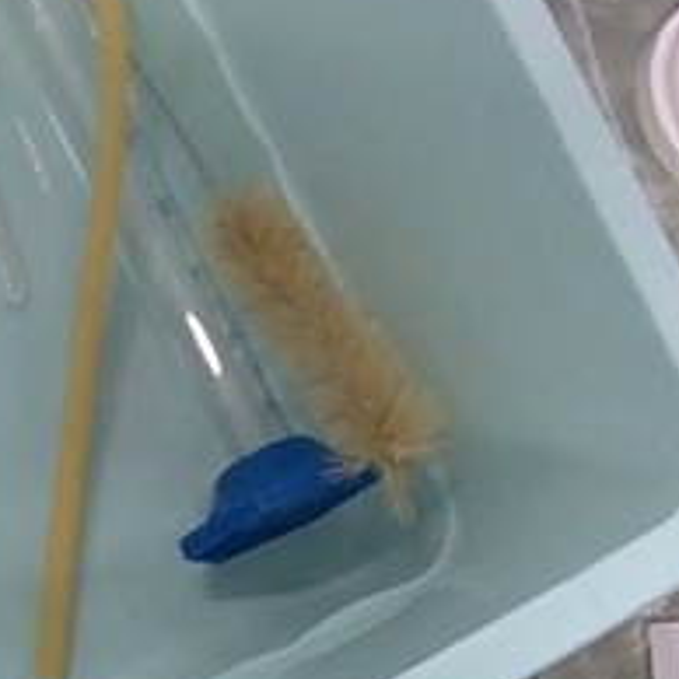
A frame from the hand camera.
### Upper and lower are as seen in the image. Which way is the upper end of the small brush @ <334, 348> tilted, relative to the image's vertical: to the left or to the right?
Left.

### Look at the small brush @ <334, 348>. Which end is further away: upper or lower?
The upper end.

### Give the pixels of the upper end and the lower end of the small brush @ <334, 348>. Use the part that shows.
<226, 196> and <440, 496>

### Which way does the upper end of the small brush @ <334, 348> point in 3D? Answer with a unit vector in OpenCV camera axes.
[-0.54, -0.74, 0.40]

